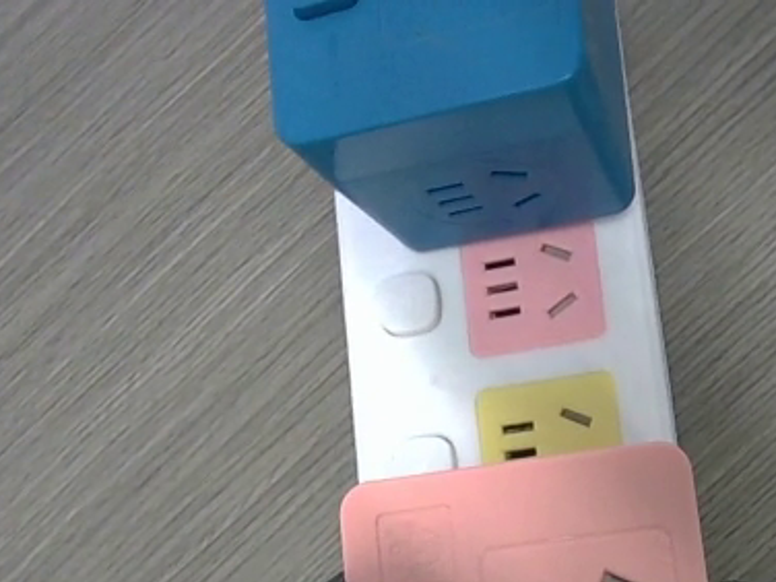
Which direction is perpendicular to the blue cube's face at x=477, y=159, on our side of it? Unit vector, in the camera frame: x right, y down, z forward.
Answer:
[0.07, 0.93, -0.37]
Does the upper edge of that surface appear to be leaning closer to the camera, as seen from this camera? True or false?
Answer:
true
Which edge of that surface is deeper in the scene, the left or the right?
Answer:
the right edge
